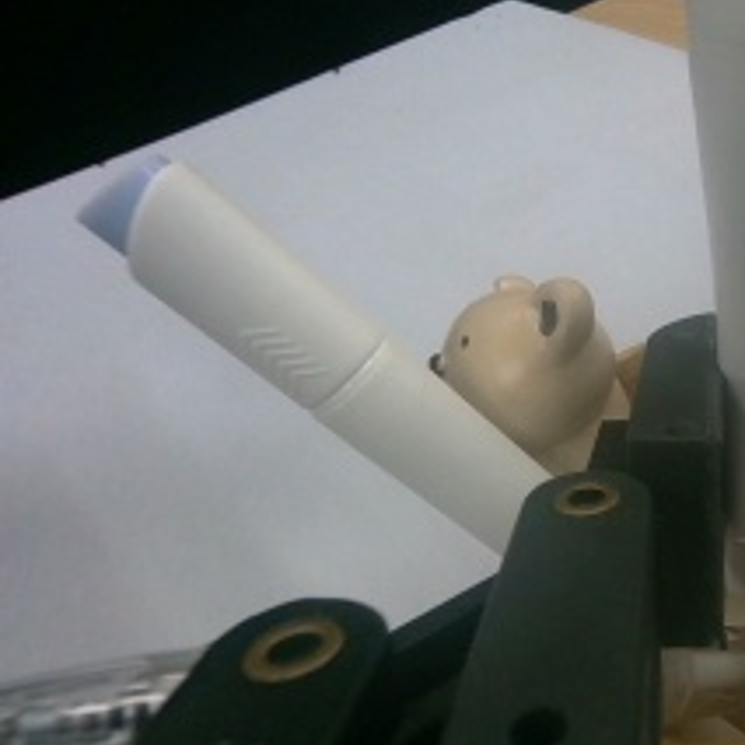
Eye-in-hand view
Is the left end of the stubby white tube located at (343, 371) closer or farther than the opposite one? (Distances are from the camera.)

closer

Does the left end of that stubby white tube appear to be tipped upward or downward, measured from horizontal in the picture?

upward

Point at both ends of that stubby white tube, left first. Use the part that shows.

(112, 185) and (528, 520)

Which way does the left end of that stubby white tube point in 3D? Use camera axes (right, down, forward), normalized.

(-0.72, -0.66, -0.20)

